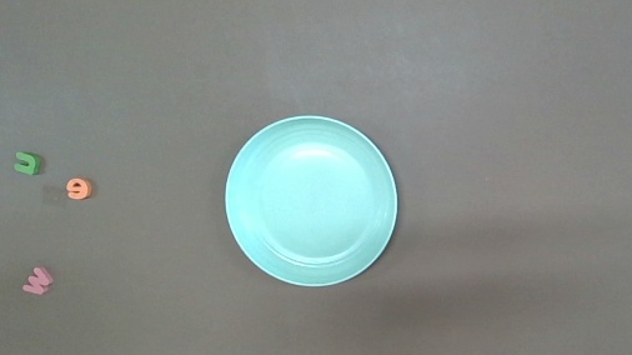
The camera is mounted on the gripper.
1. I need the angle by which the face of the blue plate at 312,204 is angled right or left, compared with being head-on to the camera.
left by 12 degrees
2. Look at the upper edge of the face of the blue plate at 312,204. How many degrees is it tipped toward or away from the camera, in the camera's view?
toward by 7 degrees
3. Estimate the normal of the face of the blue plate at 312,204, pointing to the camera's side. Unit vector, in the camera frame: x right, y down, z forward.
x=-0.21, y=0.07, z=-0.98
